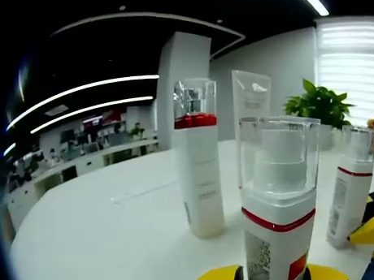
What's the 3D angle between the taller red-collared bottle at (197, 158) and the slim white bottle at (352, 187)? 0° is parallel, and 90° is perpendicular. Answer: 5°.
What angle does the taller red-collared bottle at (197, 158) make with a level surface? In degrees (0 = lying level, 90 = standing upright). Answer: 87°.
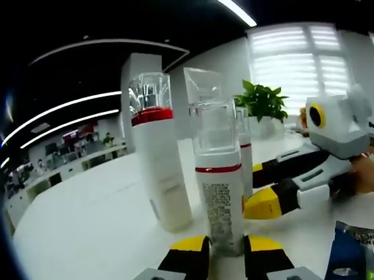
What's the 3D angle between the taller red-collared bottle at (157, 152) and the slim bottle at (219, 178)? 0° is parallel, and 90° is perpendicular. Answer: 4°.
